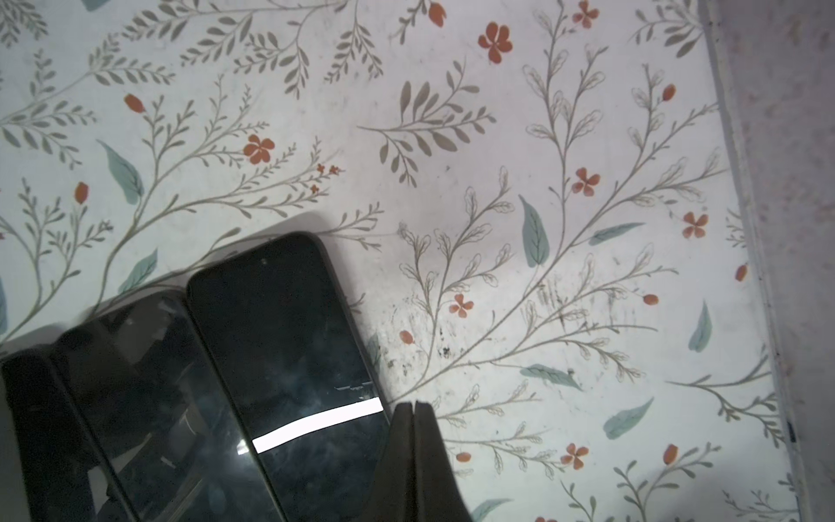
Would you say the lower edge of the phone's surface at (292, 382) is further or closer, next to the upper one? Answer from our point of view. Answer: Further
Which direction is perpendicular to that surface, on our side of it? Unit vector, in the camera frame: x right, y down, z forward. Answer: (0.02, 0.13, -0.99)
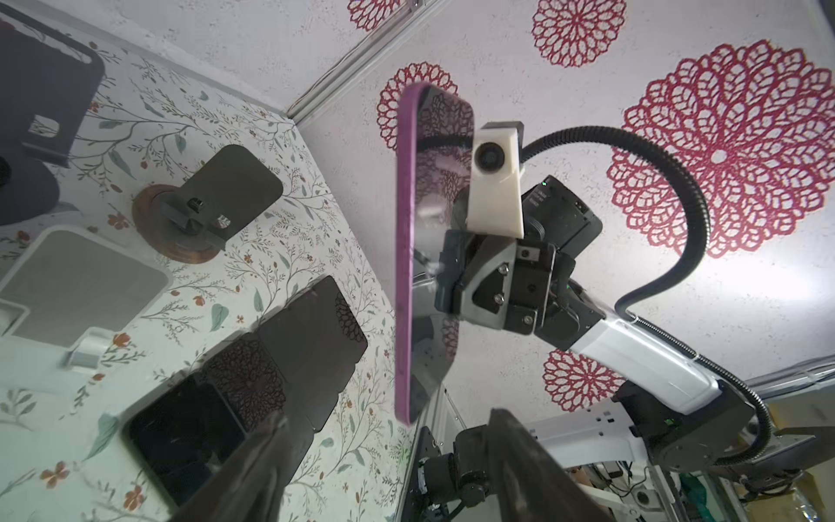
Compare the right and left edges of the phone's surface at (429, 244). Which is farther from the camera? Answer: The right edge
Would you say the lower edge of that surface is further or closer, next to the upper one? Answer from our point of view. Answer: Further
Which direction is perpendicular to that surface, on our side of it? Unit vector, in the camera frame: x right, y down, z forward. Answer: (0.86, 0.18, -0.49)
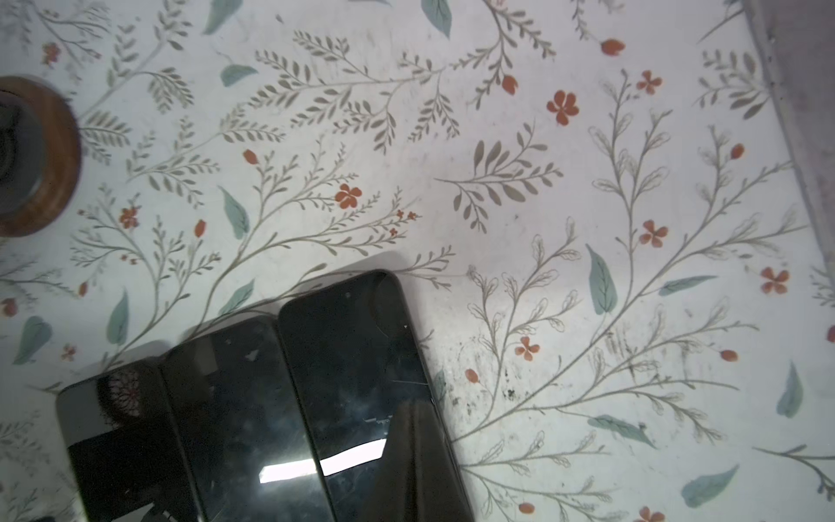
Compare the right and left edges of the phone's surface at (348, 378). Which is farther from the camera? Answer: The left edge
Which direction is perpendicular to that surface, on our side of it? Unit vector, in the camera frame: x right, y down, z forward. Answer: (-0.08, 0.02, -1.00)
